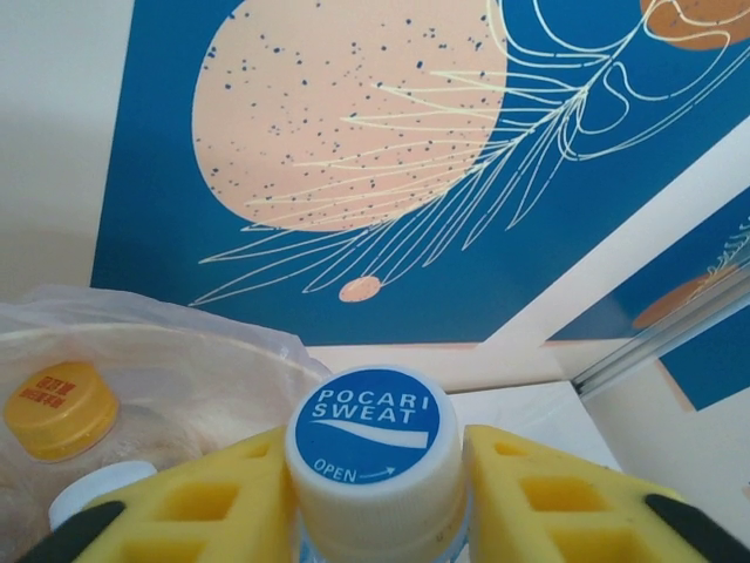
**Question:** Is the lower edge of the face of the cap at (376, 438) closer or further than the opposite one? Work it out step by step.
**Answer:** Normal (right, down, forward): x=-0.09, y=-0.84, z=-0.53
Result: Closer.

